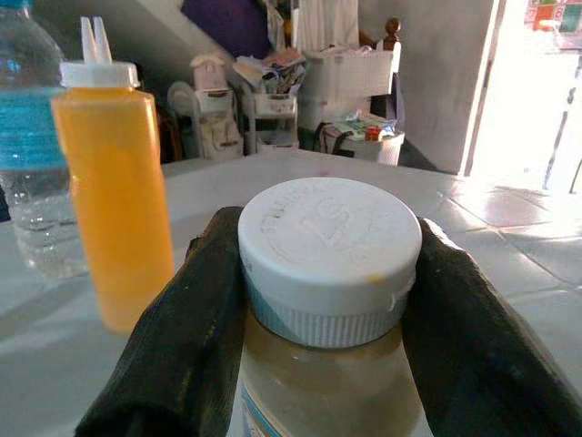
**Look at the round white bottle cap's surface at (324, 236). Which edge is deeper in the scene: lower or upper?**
The upper edge

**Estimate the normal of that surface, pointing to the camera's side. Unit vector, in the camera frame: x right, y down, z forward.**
(0.02, -0.85, -0.53)

